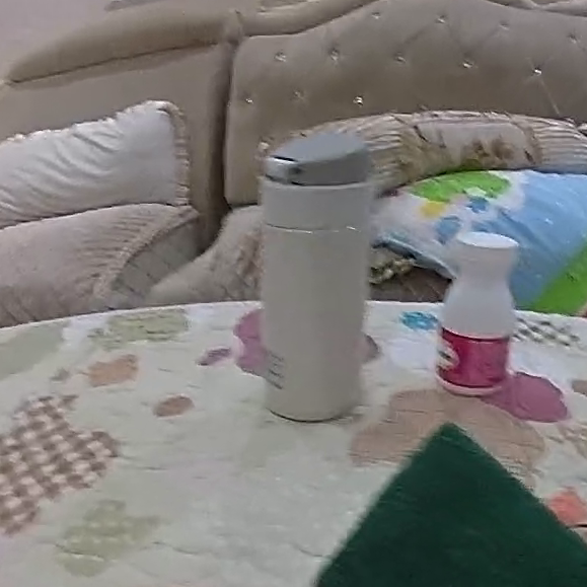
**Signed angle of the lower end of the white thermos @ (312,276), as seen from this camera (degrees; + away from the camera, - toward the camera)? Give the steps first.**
Ends: lower (313,422); upper (317,132)
Axis, upper to lower (right, down, forward): (0.03, 0.93, 0.37)
Result: 22

